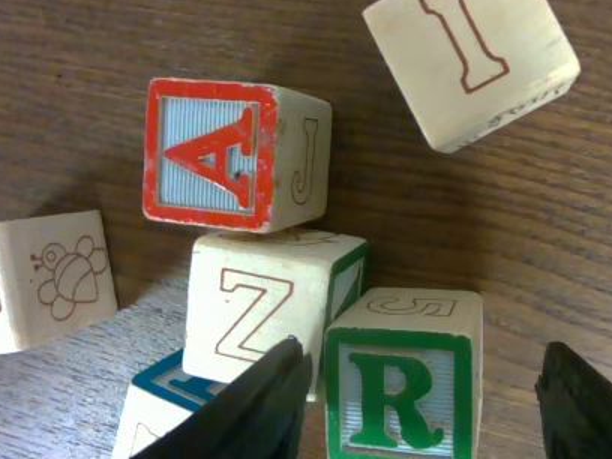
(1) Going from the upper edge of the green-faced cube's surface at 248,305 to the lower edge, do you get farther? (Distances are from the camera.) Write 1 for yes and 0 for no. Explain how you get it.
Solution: Normal (right, down, forward): (-0.40, 0.16, -0.90)
Result: 1
